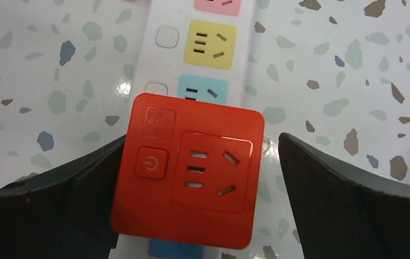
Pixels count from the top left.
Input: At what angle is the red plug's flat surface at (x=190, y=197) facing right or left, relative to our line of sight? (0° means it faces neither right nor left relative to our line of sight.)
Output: 5 degrees left.
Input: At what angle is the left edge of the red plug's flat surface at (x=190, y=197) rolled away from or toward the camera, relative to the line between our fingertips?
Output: 0 degrees.
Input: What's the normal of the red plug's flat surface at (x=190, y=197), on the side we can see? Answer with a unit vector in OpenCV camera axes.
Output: x=-0.03, y=-0.12, z=-0.99
